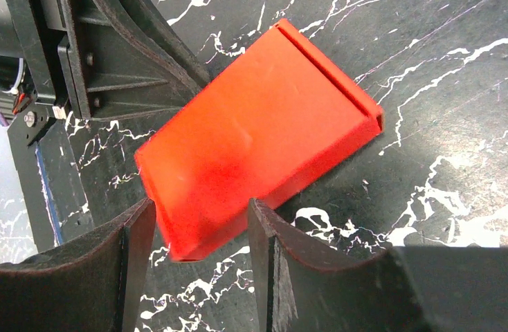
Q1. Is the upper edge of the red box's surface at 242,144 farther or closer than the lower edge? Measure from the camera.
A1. farther

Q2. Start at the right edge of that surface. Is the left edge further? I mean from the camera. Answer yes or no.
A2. yes

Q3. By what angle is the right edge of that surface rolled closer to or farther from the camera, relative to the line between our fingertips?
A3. 29° closer

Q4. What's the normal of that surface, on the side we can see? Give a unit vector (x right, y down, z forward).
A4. (-0.37, -0.18, -0.91)

